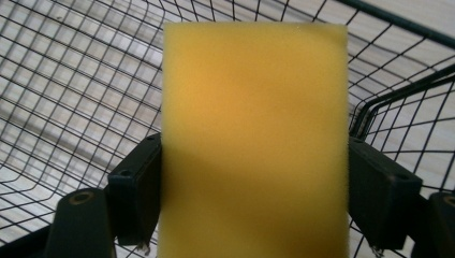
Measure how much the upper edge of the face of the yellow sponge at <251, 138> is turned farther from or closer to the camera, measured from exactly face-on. closer by 2°
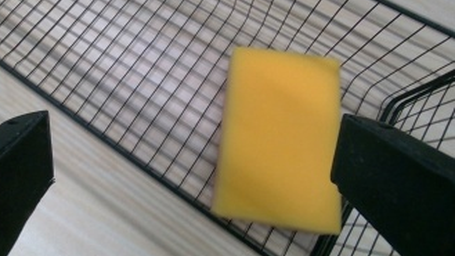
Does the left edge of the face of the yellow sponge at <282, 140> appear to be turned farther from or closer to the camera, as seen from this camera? closer
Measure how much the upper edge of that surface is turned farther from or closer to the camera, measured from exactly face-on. farther by 12°
